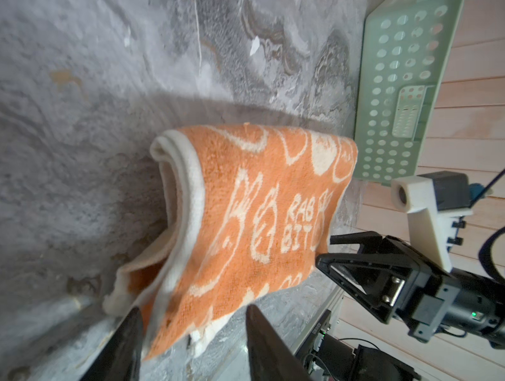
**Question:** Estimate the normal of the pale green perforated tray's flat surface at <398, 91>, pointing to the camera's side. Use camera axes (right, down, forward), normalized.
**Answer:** [-0.62, 0.55, -0.56]

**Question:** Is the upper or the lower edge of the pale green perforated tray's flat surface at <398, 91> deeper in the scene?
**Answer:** The lower edge.

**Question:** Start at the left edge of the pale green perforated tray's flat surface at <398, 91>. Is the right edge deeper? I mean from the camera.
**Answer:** No.

